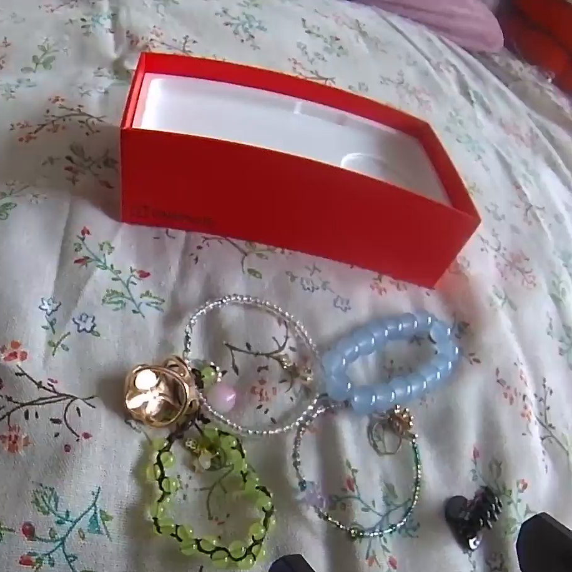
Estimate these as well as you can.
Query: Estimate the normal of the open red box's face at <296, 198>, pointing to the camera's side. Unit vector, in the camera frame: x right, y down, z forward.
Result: [0.02, 0.73, -0.68]
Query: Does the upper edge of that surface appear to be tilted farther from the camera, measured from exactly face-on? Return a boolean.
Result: false
